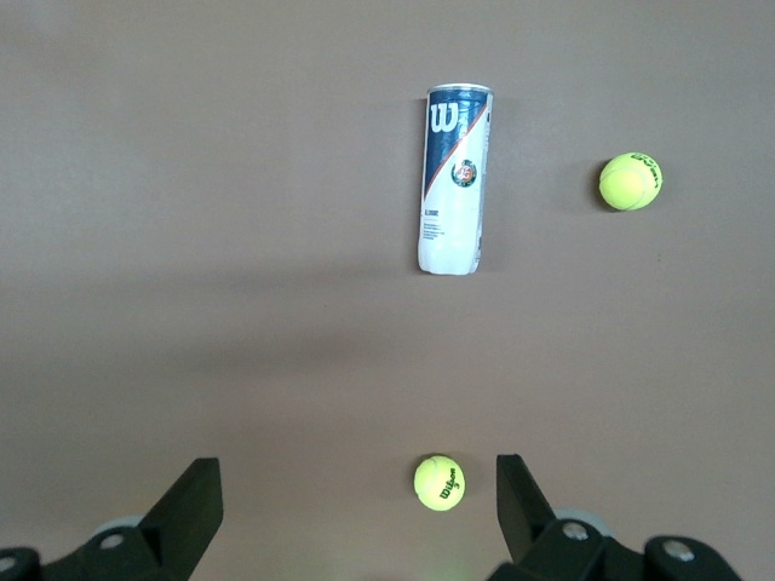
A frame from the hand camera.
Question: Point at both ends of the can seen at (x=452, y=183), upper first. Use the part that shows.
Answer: (x=460, y=84) and (x=445, y=274)

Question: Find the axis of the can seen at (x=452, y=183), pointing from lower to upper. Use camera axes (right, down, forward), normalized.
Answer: x=0.05, y=-0.98, z=-0.20

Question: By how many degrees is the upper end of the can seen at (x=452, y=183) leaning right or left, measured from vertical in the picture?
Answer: right by 5 degrees

